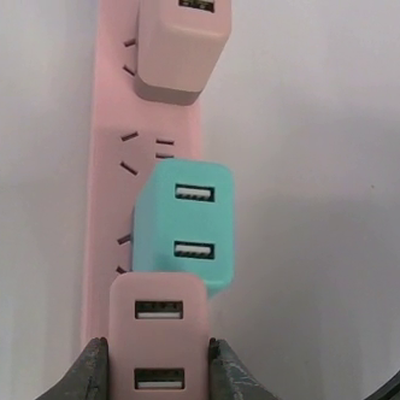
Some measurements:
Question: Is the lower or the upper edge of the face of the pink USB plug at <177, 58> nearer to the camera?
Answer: upper

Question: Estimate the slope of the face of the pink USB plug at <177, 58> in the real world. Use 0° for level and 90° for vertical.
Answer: 83°

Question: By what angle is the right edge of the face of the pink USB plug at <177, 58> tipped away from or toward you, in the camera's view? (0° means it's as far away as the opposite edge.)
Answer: toward by 5°

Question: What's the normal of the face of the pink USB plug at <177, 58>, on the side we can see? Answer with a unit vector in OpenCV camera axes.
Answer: (-0.05, 0.87, -0.49)

